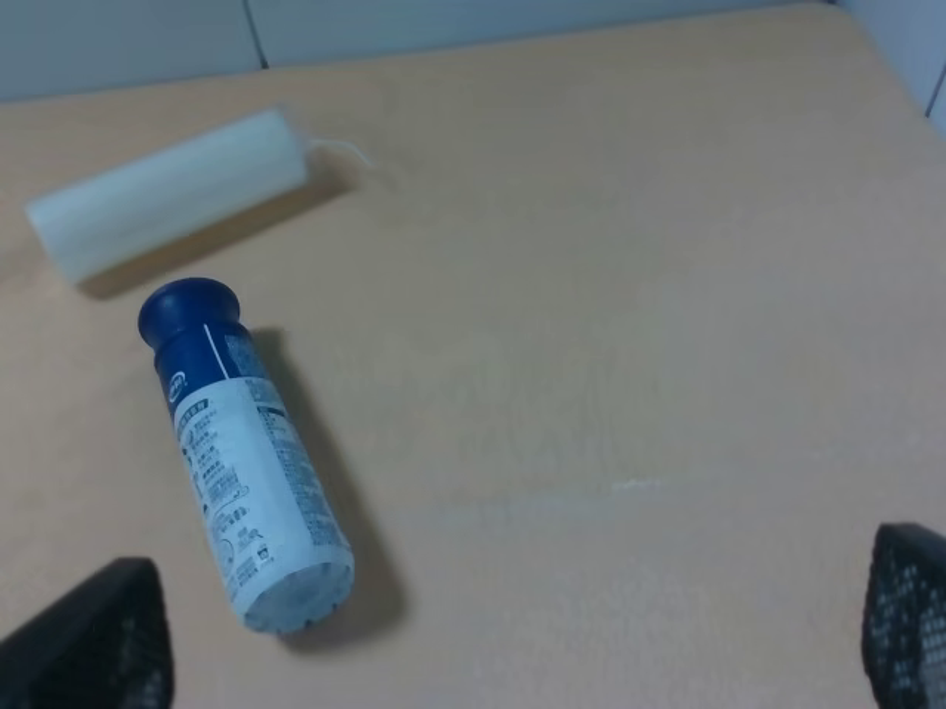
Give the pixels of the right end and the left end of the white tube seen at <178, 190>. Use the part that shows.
<304, 138> and <43, 245>

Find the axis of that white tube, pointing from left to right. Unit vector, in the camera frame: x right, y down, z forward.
[0.86, -0.44, 0.25]

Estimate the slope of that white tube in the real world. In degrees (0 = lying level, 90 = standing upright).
3°

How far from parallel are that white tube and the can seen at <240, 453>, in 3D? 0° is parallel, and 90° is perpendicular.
85°

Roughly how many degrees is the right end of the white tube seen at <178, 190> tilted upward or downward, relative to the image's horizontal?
up by 22°

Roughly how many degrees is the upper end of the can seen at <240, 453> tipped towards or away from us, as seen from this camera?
away by 39°

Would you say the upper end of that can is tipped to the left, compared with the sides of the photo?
yes

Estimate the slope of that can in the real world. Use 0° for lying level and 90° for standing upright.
1°

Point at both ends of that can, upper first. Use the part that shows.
<175, 281> and <305, 626>

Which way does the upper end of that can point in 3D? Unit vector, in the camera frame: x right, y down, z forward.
[-0.43, -0.68, 0.59]

